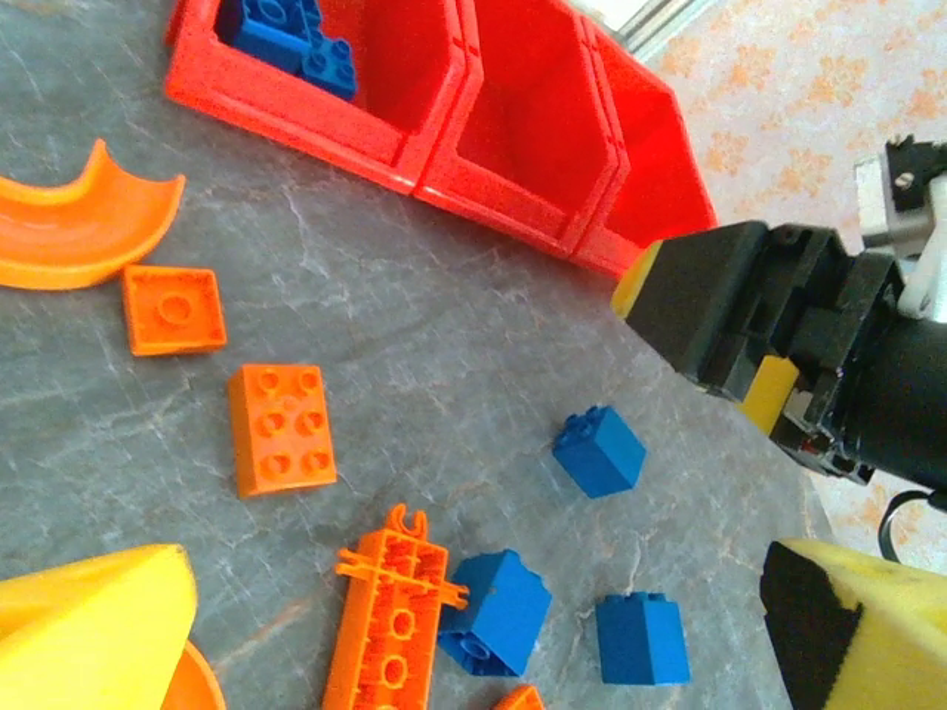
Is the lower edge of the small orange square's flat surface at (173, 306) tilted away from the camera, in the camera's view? No.
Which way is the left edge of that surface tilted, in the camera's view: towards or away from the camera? Towards.
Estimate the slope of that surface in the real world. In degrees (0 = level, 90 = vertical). 3 deg.
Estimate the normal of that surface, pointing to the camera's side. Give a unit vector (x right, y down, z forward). [0.59, -0.36, -0.72]
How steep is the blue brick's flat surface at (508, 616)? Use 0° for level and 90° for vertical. 1 deg.
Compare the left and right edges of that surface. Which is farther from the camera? The right edge.
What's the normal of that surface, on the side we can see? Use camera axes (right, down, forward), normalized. [0.64, -0.36, -0.68]
